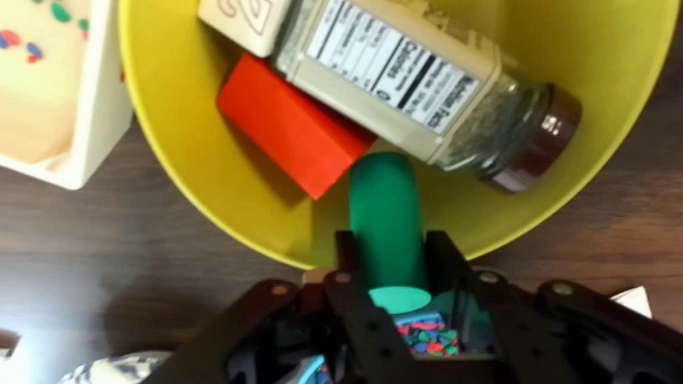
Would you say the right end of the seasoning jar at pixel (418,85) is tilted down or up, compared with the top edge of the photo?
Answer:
down
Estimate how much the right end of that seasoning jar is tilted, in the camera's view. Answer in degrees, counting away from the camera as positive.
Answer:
7
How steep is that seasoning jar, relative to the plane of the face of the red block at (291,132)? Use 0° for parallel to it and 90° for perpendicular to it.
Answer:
11 degrees
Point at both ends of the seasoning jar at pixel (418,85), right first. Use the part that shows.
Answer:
(560,154) and (284,20)
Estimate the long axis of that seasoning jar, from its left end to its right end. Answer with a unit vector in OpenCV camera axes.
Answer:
[0.90, 0.44, 0.06]
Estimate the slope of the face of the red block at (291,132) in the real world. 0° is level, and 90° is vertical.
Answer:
26 degrees
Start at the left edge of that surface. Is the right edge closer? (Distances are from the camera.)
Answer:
yes
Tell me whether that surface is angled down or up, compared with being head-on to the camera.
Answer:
down
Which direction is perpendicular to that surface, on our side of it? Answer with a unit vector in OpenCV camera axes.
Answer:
[-0.33, 0.35, -0.88]
